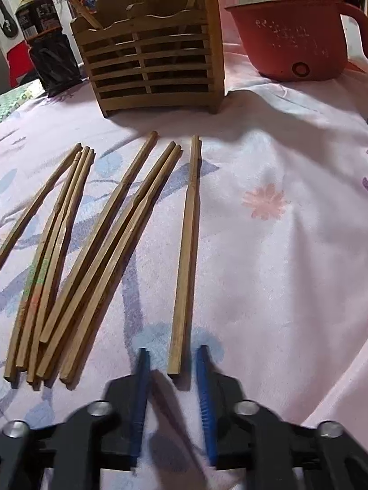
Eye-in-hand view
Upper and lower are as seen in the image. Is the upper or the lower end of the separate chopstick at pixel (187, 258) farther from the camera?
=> The upper end
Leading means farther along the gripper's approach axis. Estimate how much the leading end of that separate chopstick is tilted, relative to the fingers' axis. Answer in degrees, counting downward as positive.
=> -45
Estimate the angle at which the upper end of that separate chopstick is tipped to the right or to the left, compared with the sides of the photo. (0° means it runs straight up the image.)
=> 5° to the right
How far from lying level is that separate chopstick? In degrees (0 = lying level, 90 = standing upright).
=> 1°
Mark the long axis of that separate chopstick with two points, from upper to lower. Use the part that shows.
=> (197, 136) and (176, 381)
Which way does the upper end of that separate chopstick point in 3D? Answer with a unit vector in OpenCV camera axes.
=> x=0.08, y=-0.78, z=0.62
